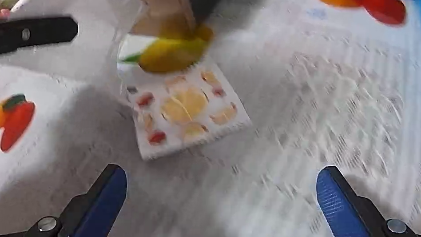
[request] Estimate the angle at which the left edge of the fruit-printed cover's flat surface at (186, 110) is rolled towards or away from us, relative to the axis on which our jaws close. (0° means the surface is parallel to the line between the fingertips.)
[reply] Away by 10°
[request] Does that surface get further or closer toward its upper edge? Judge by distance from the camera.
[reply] Further
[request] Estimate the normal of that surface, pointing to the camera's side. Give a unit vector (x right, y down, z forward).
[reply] x=-0.20, y=-0.57, z=-0.80
